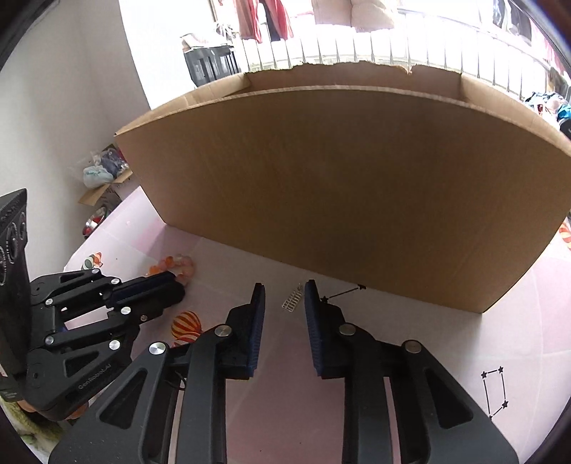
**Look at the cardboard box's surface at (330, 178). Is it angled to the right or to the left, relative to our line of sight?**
left

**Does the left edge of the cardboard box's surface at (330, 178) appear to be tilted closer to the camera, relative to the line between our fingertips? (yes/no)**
no

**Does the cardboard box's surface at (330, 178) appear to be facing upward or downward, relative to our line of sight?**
down

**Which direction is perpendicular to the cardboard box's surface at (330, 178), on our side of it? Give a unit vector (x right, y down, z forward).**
(-0.43, 0.74, -0.52)

